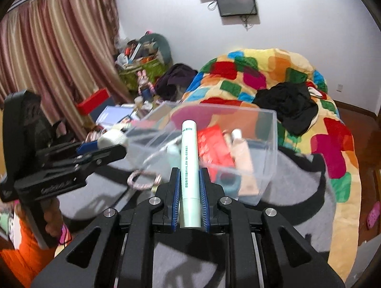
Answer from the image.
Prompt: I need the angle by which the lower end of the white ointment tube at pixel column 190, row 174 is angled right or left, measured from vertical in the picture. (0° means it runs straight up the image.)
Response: right by 2 degrees

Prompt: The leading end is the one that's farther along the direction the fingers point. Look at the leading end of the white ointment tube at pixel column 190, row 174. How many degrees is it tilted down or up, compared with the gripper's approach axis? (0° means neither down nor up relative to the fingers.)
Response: up by 31 degrees

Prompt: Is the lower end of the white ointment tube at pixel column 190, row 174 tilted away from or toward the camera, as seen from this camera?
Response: toward

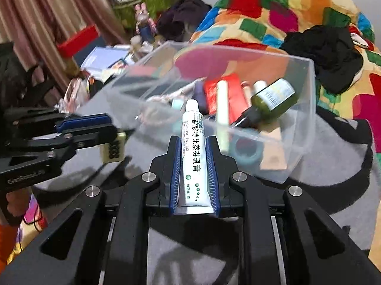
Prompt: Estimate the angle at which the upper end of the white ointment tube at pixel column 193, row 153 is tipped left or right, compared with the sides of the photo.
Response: left by 2 degrees

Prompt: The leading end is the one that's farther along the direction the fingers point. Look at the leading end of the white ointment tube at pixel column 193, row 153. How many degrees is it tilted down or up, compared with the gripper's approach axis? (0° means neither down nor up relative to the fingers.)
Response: up by 23 degrees

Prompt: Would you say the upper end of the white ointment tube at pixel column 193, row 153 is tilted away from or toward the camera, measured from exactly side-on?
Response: away

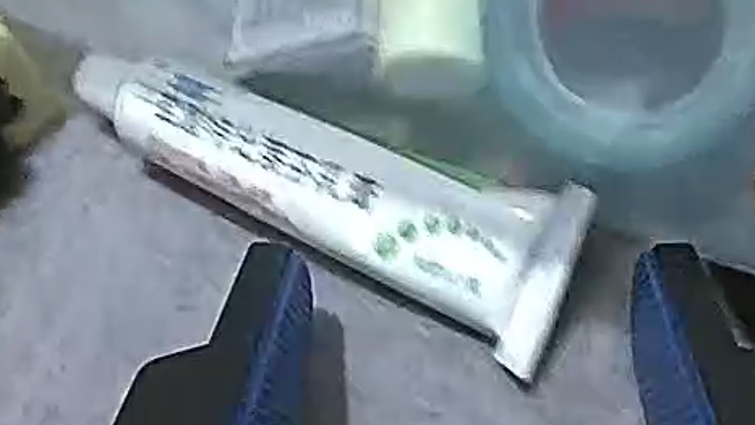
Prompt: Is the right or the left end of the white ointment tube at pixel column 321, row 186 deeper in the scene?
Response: left

